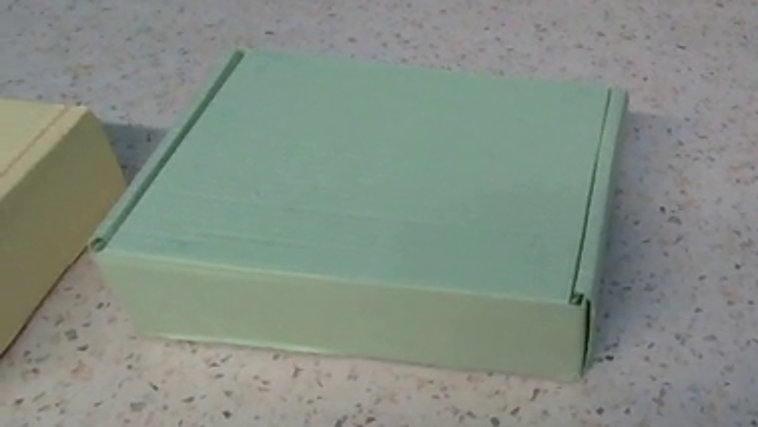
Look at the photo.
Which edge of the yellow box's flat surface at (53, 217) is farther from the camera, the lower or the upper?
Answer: the lower edge
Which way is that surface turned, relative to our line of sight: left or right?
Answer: right
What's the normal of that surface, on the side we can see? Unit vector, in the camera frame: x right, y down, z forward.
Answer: x=0.93, y=0.12, z=-0.34
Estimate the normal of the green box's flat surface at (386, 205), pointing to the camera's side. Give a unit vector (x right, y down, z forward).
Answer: x=-0.17, y=-0.68, z=-0.72
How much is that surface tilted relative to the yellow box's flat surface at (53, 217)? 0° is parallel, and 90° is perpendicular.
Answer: 90°
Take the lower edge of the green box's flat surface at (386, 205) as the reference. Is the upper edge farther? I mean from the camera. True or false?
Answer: true
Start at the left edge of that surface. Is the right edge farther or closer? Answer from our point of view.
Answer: closer
